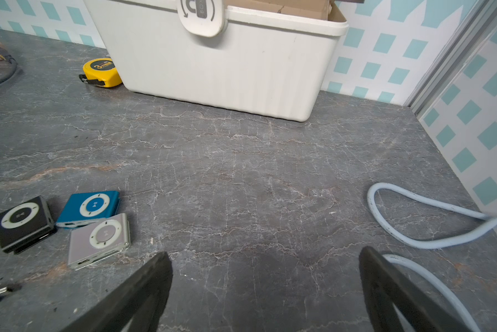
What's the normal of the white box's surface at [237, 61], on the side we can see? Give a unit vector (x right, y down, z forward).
[-0.16, 0.80, -0.58]
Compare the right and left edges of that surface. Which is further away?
The left edge.
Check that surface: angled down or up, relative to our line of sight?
Down.
